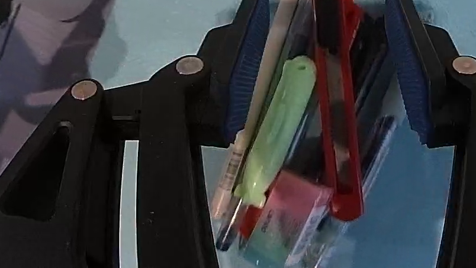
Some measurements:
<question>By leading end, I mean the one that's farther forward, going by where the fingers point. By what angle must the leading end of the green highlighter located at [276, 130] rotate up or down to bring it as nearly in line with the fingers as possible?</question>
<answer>Turn it down by 48°.</answer>
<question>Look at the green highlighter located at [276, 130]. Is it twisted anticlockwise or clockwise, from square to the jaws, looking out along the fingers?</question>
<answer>Clockwise.</answer>
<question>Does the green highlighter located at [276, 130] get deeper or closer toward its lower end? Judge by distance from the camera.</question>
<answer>Deeper.</answer>
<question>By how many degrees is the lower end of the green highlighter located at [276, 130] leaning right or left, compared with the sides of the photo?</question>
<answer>Left by 22°.</answer>
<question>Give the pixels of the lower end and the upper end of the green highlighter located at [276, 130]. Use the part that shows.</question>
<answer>[245, 203] and [306, 56]</answer>
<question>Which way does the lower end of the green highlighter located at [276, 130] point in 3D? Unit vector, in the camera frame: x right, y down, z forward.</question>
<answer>(-0.37, 0.90, 0.24)</answer>
